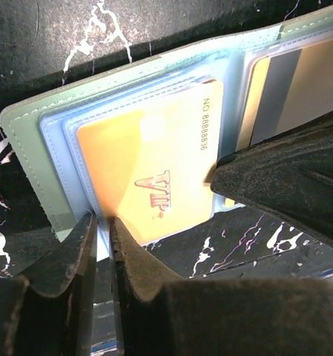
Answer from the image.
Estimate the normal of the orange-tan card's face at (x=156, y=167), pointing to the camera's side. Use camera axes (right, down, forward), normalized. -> [0.40, 0.59, -0.71]
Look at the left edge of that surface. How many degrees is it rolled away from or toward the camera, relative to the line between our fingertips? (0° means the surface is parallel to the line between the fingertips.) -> Toward by 15°.
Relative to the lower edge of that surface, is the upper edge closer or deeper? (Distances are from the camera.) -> Closer.
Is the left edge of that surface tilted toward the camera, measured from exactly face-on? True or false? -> True.
